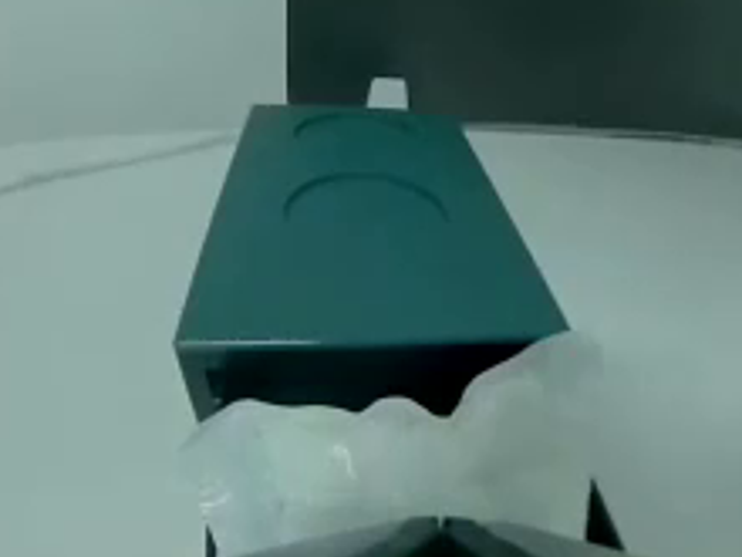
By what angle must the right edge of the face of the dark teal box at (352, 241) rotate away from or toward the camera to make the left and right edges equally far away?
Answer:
turn it 3° toward the camera
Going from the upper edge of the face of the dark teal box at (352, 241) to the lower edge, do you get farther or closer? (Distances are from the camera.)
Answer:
closer
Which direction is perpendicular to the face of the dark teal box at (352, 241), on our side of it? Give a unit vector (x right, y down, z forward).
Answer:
(0.05, -0.78, -0.63)
